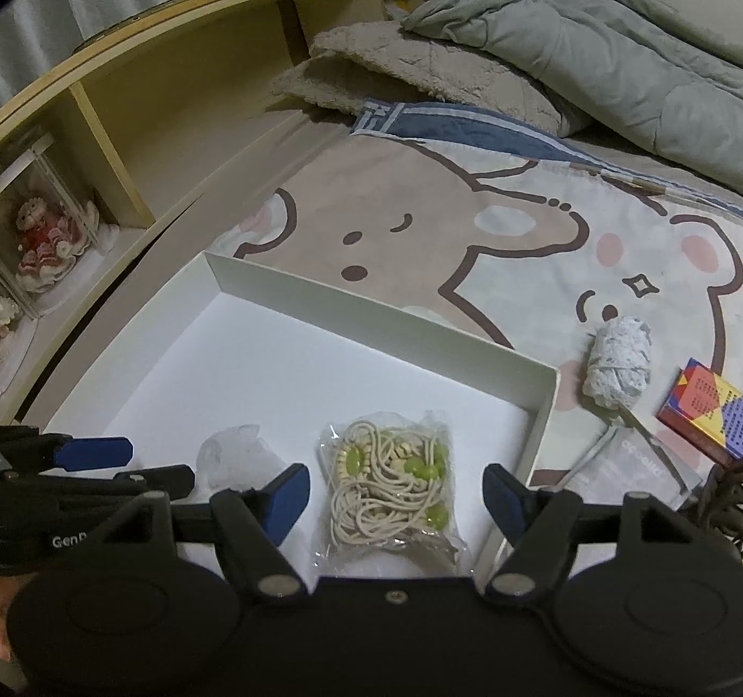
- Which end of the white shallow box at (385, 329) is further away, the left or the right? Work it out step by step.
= Ends: right (566, 399); left (202, 265)
Axis, left to right (right, down, forward): (0.86, 0.34, -0.38)
Result: the left end
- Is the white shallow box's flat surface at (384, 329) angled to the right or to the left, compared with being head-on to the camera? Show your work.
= Normal (right, down, forward): (-0.51, 0.65, -0.56)
Result: to the left
